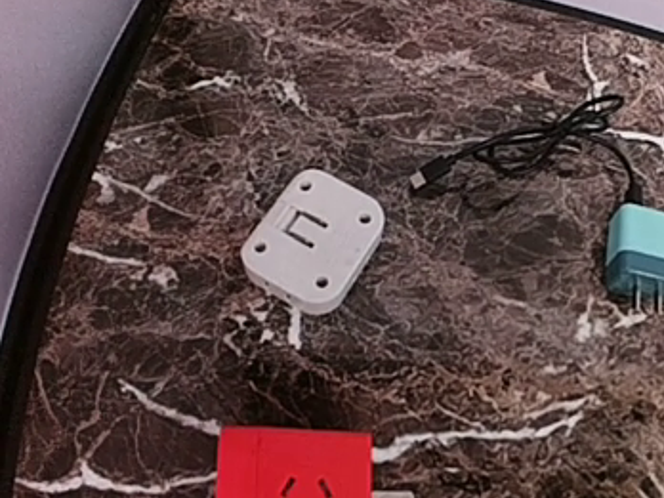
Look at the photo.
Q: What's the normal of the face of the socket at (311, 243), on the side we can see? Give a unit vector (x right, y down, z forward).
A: (-0.01, -0.45, -0.89)
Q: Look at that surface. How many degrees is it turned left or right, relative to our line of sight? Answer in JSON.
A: {"direction": "left", "degrees": 2}
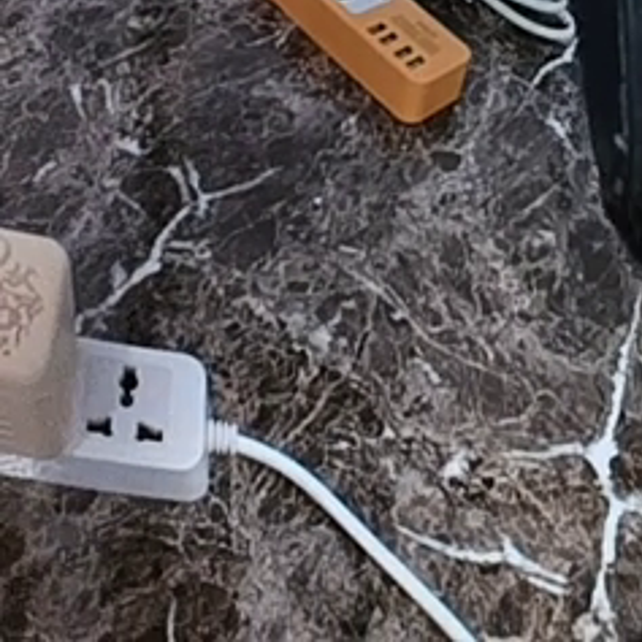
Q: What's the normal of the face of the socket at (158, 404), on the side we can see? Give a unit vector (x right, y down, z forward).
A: (0.08, -0.52, -0.85)
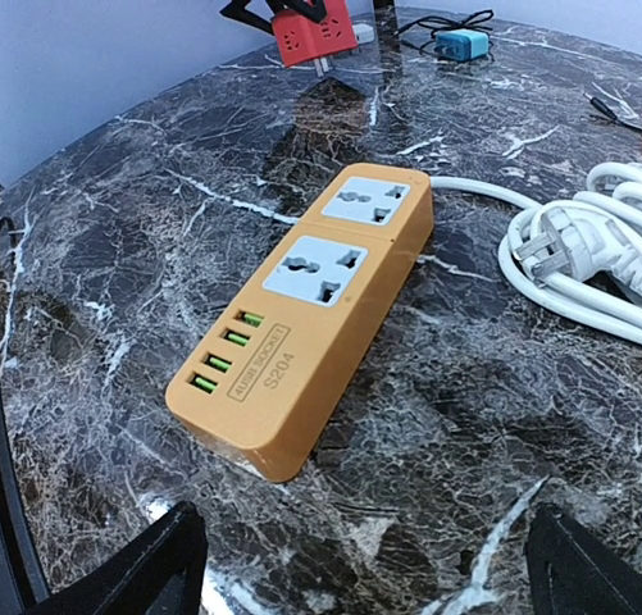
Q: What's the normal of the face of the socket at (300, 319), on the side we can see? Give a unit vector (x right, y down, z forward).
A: (-0.18, -0.65, -0.74)
